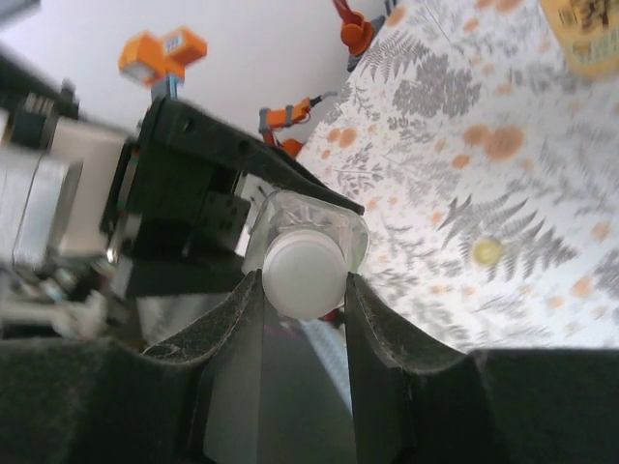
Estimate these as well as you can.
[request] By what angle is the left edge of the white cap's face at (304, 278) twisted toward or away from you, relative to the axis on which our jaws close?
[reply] 2° toward
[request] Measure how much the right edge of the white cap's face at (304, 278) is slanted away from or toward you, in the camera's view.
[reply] 1° away
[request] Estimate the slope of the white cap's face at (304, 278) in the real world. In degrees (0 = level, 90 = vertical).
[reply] 52°
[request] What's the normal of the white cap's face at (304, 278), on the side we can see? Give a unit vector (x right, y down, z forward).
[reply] [0.03, -0.01, -1.00]
